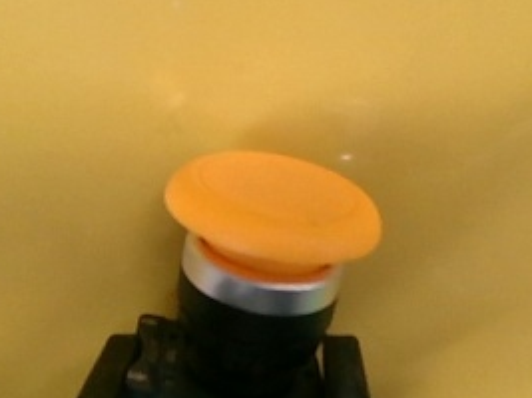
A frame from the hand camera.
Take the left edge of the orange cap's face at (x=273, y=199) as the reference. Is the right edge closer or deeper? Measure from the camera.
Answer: deeper
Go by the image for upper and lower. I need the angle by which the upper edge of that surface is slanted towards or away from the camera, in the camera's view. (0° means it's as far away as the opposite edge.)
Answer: away from the camera by 58°
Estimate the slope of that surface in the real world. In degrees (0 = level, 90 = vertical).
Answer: 79°
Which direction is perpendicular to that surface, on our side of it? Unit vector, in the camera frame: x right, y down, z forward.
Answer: x=0.13, y=-0.84, z=-0.53
